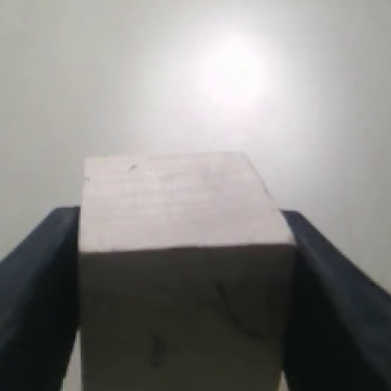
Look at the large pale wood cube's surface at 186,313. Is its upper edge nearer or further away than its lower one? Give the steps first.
Normal (right, down, forward): (0.14, 0.50, -0.86)
Result: nearer
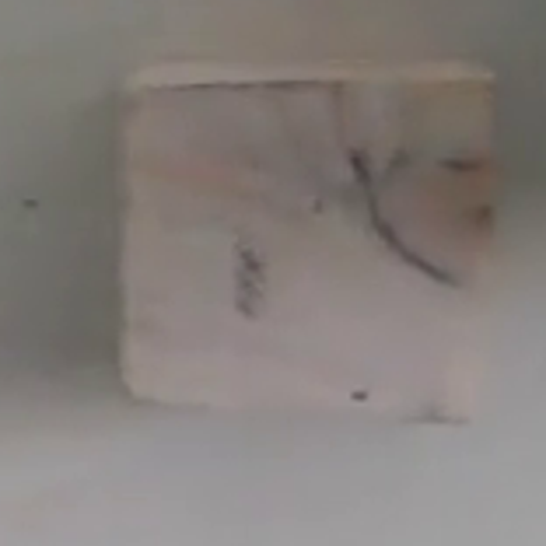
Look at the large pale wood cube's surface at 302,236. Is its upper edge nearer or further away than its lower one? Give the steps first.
Normal (right, down, forward): (-0.01, 0.18, -0.98)
Result: nearer
